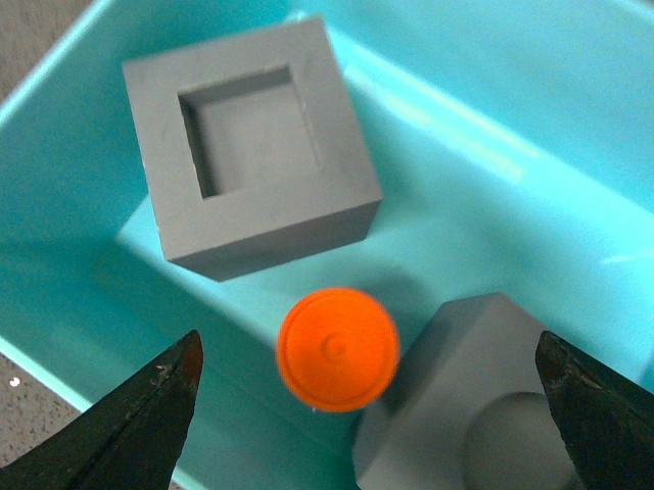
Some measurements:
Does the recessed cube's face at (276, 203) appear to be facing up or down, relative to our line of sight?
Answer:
up
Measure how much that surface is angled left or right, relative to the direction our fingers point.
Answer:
0°
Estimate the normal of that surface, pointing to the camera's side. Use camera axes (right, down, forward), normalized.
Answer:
[0.00, -0.21, -0.98]
